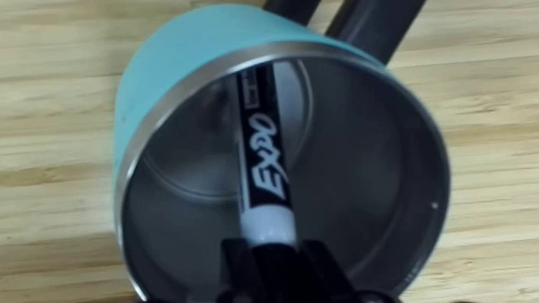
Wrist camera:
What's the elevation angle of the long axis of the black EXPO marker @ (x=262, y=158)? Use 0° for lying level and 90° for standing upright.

56 degrees

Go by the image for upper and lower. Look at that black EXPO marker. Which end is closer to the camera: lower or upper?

lower

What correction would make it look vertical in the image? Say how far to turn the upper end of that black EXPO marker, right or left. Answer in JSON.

{"turn": "right", "degrees": 6}

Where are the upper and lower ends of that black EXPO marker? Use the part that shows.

(x=253, y=66) and (x=272, y=248)

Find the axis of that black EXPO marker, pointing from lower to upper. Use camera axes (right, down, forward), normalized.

x=-0.10, y=-0.81, z=0.59

